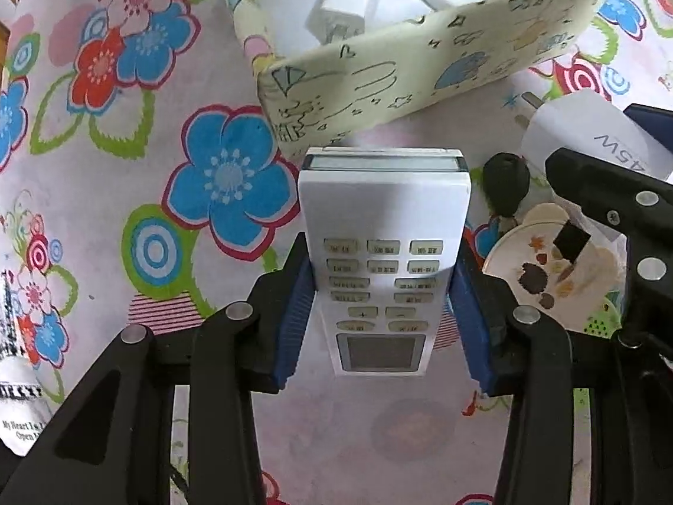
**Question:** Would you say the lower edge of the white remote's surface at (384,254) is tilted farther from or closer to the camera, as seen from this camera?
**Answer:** farther from the camera

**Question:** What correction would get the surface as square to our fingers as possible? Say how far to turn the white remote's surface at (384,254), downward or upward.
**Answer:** turn it upward by 13 deg

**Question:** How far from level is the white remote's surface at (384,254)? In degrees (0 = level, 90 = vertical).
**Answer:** 47 deg

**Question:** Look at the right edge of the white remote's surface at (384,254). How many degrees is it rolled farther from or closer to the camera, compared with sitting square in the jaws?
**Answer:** closer to the camera by 1 deg

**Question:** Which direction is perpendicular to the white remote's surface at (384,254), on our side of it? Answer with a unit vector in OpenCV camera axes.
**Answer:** (-0.11, 0.70, -0.70)

